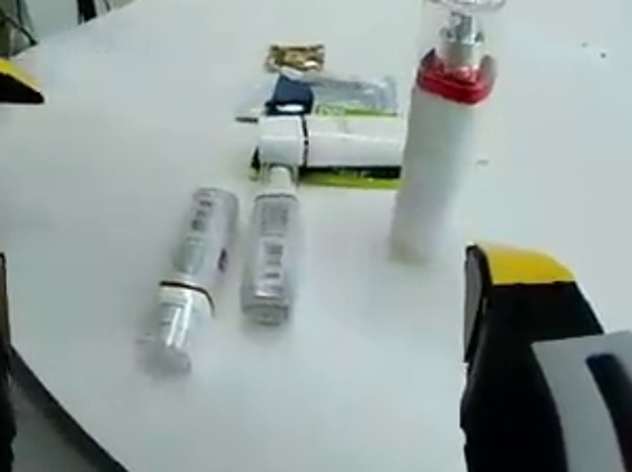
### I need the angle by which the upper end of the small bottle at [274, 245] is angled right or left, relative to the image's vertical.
right by 5 degrees

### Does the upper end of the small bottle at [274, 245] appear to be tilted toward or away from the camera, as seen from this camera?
away from the camera

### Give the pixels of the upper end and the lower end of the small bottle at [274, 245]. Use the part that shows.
[279, 166] and [267, 324]

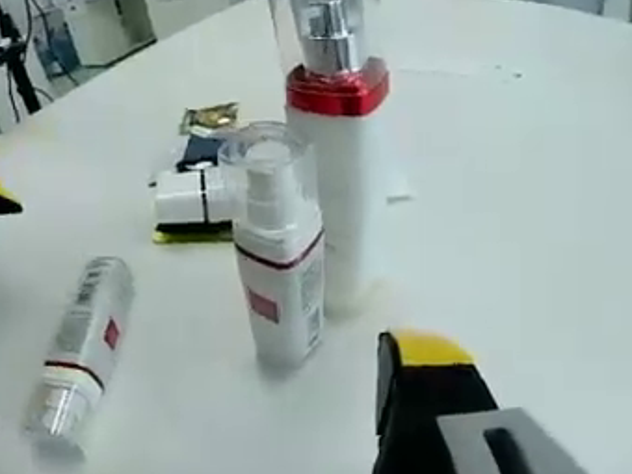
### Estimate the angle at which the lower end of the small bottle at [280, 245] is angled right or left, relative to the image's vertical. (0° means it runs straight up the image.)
right by 5 degrees

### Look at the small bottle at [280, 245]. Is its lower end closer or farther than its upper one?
farther

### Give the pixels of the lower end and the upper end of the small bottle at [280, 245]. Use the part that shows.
[286, 369] and [266, 121]

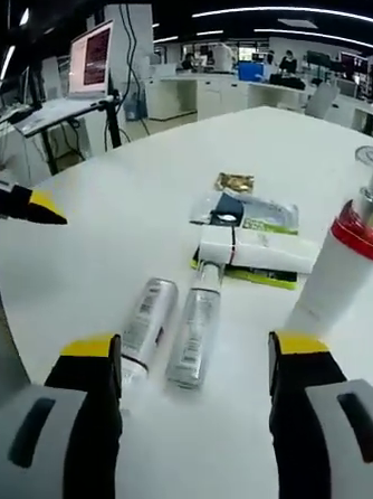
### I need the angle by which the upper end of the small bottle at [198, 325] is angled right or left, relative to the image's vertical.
right by 14 degrees

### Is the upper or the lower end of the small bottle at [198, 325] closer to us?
the lower end

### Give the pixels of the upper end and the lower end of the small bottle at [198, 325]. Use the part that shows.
[212, 263] and [182, 387]

